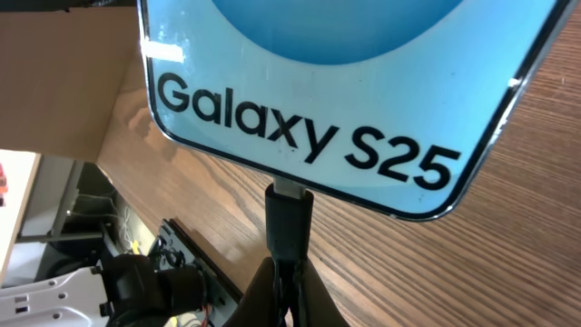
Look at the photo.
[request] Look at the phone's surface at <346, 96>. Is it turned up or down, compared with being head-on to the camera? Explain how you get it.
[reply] Normal (right, down, forward): x=-0.33, y=0.40, z=-0.86
Result: Down
